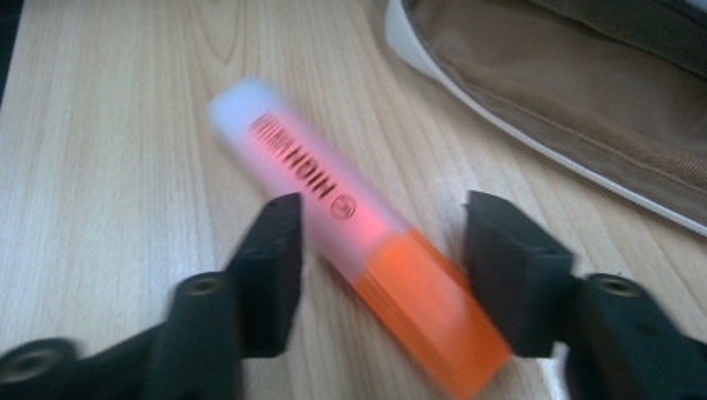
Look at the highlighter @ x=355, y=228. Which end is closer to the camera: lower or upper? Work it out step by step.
Ends: upper x=227, y=88; lower x=492, y=377
Axis, lower to upper (right, down, forward): [-0.65, -0.69, 0.31]
Result: lower
